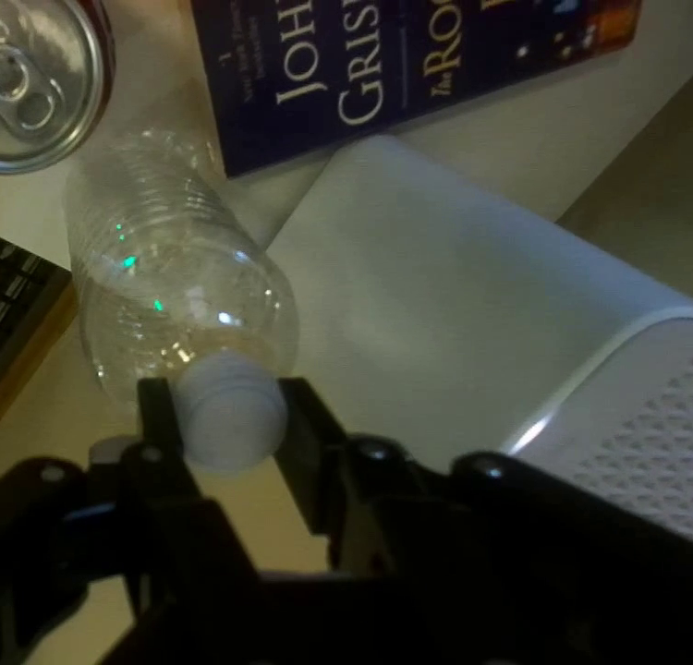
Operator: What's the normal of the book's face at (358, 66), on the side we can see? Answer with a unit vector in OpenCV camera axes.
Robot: (0.43, 0.53, -0.73)
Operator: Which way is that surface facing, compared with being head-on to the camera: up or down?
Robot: Down.
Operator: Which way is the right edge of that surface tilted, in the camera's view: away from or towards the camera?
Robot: Away.
